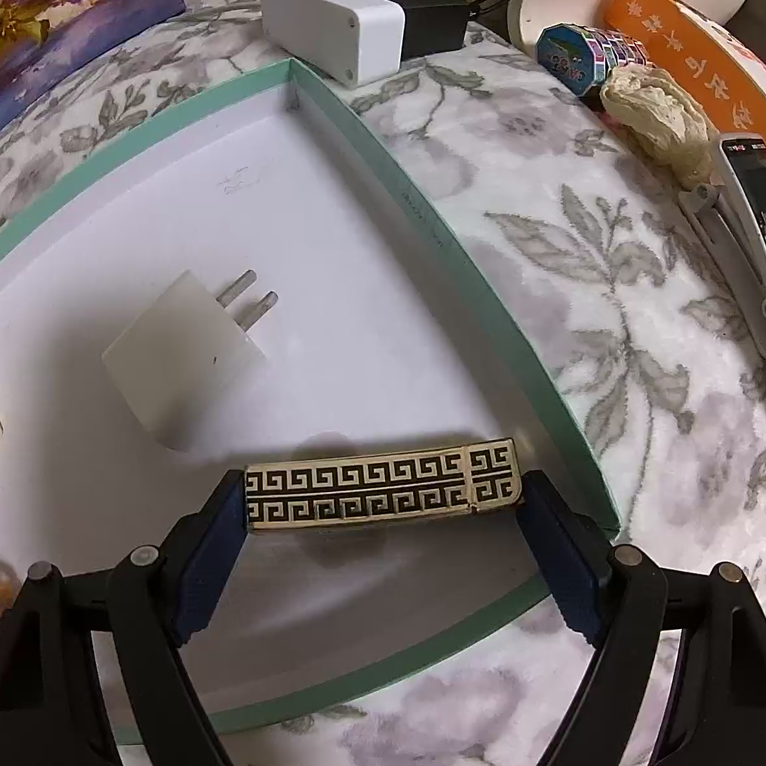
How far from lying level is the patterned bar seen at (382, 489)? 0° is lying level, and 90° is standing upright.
1°

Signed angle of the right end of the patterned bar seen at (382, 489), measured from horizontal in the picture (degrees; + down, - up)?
-6

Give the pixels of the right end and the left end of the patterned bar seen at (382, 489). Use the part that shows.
(521, 469) and (243, 499)

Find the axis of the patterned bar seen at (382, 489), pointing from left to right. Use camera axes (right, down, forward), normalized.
x=0.99, y=-0.11, z=0.02

